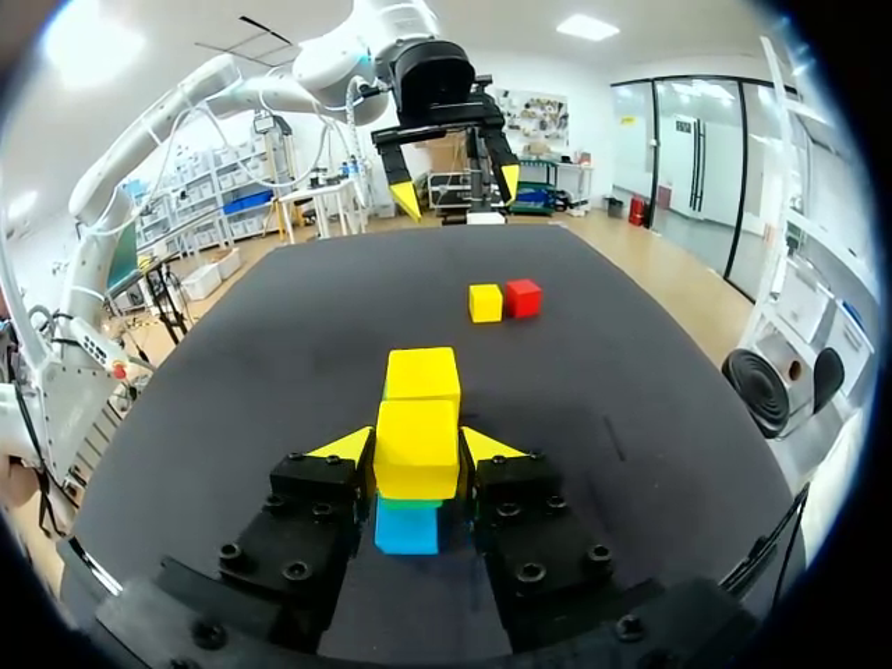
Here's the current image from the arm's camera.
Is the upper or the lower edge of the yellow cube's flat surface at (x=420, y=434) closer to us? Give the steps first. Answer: Normal (right, down, forward): (-0.03, -0.85, -0.52)
Result: Lower.
